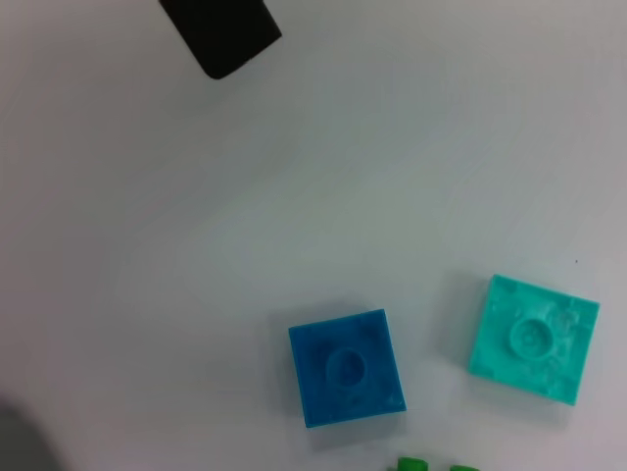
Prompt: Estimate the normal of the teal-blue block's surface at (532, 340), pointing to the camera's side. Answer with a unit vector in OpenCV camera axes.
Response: [-0.17, -0.17, -0.97]

